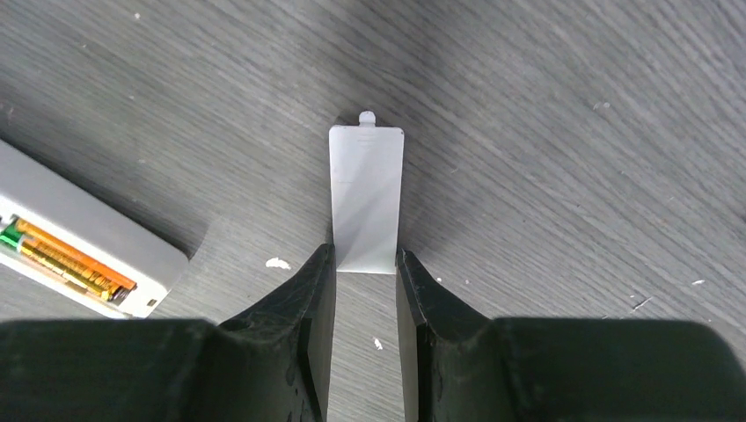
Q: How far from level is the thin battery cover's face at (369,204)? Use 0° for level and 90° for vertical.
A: 2°
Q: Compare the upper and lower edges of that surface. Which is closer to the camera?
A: the upper edge
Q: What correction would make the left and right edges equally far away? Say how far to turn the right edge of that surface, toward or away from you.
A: turn it away from me by 2°
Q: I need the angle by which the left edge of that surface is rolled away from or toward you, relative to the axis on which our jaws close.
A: away from me by 1°
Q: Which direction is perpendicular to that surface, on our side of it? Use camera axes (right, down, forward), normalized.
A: x=-0.02, y=0.56, z=-0.83
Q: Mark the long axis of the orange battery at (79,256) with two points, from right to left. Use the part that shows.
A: (134,288) and (15,221)
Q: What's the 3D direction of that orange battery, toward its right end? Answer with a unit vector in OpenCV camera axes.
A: x=0.76, y=0.59, z=0.29
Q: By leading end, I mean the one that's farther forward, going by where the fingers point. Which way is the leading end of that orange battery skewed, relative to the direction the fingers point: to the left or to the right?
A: to the left
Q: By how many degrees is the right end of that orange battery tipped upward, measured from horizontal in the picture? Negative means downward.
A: -29
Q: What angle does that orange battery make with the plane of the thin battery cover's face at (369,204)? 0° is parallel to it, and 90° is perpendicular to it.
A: 4°
